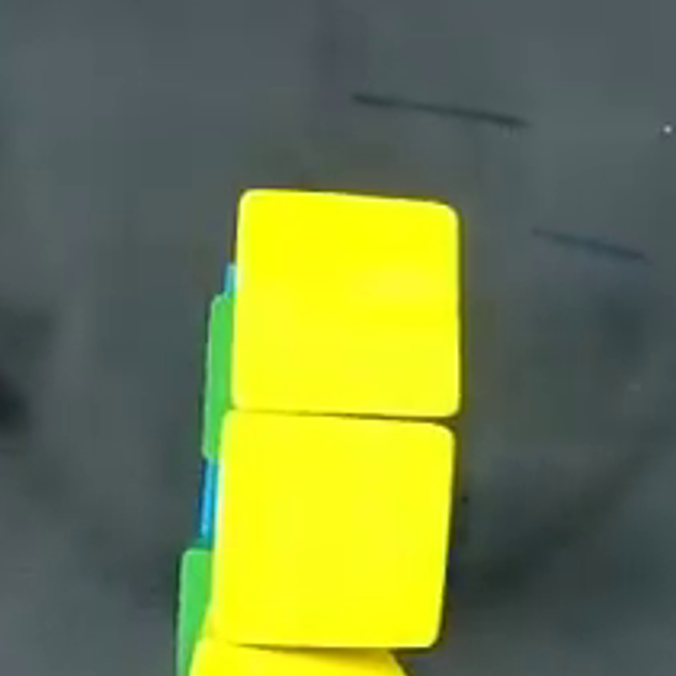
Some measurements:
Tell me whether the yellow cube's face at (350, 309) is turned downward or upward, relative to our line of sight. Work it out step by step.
Normal (right, down, forward): x=0.12, y=-0.17, z=-0.98
Result: upward
